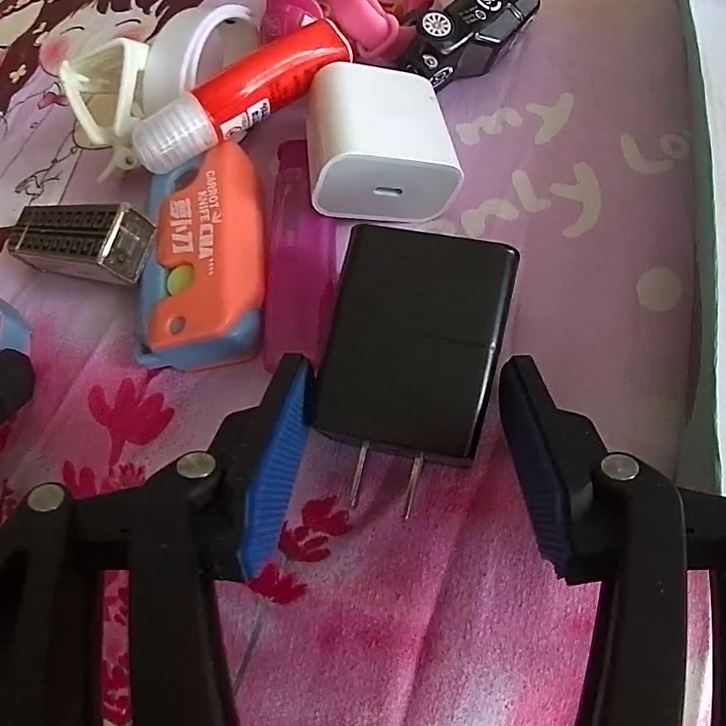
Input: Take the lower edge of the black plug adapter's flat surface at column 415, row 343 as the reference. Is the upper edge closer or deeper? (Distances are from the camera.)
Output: Deeper.
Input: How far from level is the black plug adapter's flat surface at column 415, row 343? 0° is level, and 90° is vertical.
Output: 6 degrees.
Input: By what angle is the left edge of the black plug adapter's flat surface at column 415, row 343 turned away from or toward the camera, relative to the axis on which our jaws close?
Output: Away by 6 degrees.
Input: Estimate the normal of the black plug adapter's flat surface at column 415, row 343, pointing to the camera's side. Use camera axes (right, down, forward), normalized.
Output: (-0.18, -0.19, -0.96)
